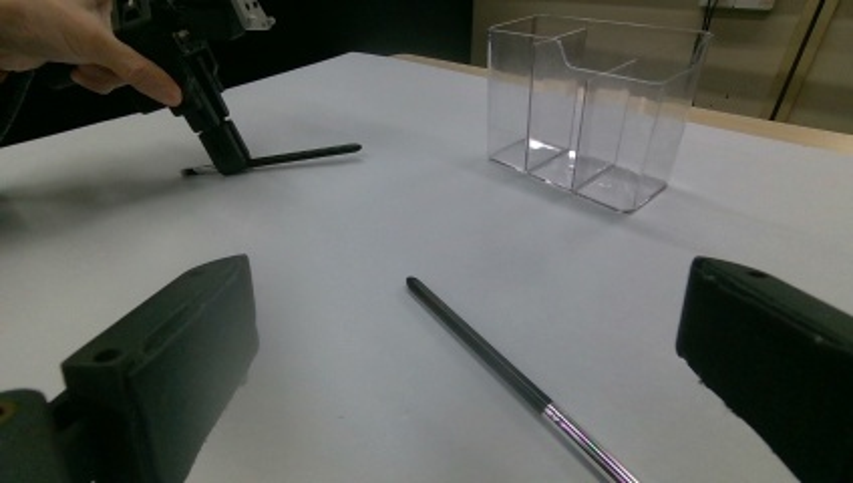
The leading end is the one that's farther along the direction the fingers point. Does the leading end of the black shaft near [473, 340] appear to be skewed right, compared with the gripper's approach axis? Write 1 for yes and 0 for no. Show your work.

Ends: left [407, 278]; right [546, 408]
Axis, right to left (right, down, forward): [-0.57, -0.45, 0.68]
Fingers: [-0.01, -0.31, 0.95]
Result: 0

